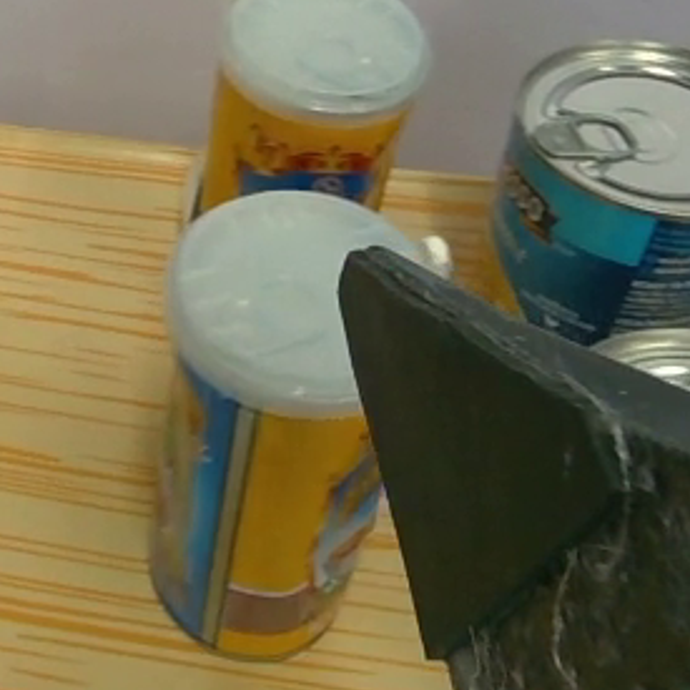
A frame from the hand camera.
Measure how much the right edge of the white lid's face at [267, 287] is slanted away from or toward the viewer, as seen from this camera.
6 deg away
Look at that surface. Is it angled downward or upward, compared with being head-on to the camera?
up
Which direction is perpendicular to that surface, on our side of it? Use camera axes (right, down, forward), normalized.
[0.14, -0.59, -0.80]
